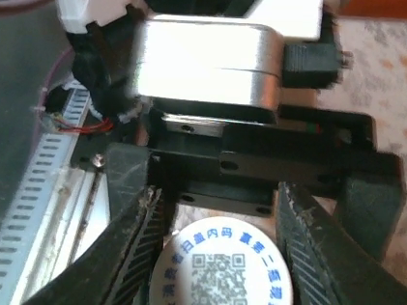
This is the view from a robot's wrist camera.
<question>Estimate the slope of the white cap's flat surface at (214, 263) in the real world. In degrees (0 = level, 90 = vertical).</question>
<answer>18°</answer>
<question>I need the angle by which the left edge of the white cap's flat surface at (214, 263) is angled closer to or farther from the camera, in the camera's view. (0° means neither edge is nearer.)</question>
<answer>Farther by 2°</answer>
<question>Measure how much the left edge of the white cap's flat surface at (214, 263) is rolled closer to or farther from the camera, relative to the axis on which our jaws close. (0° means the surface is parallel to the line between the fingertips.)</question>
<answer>Farther by 1°</answer>
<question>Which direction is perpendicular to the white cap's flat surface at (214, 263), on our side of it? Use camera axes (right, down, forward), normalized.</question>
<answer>[-0.06, -0.30, -0.95]</answer>
